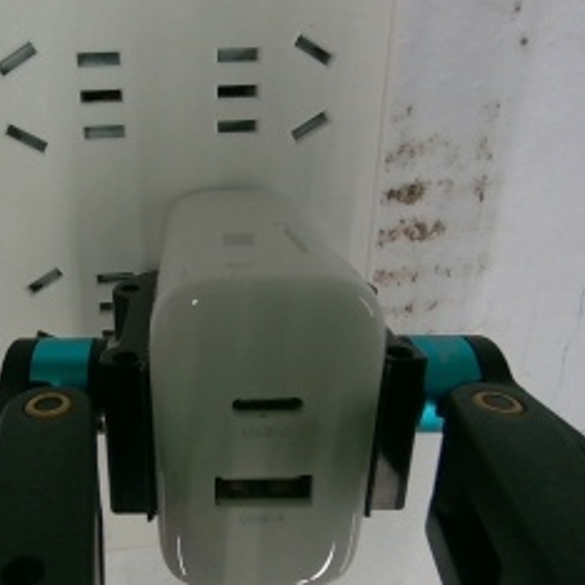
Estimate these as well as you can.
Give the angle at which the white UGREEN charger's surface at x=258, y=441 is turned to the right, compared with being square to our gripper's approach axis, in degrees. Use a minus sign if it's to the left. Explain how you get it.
Normal (right, down, forward): x=0.21, y=0.33, z=-0.92
Fingers: x=-0.19, y=-0.32, z=0.93
Result: 1

